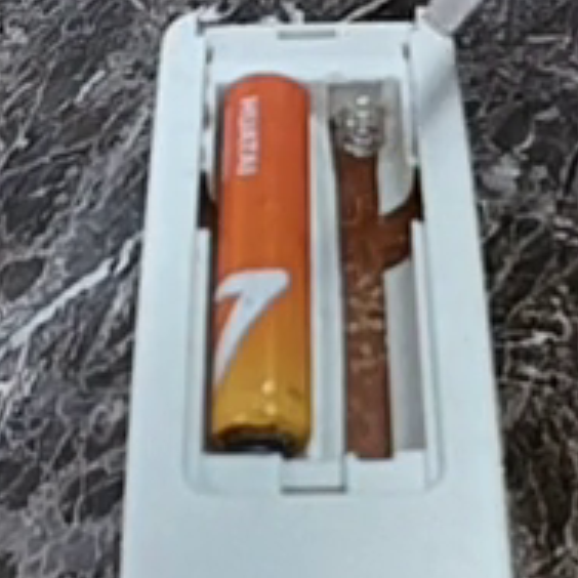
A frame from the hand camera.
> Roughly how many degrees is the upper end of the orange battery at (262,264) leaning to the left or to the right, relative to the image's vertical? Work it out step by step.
Ends: upper (264,75); lower (261,453)
Result: to the right by 1°
